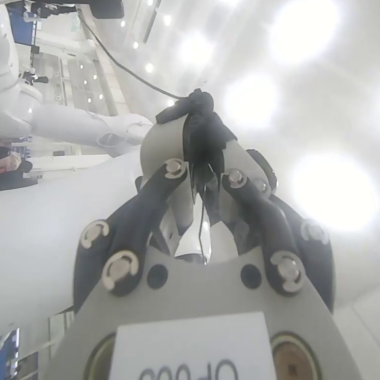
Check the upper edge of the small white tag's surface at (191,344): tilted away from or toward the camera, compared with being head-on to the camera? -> Away.
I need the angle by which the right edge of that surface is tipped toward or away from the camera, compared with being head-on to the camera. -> Away by 1°.
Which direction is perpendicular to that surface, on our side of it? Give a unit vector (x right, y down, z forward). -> x=0.01, y=-0.60, z=-0.80
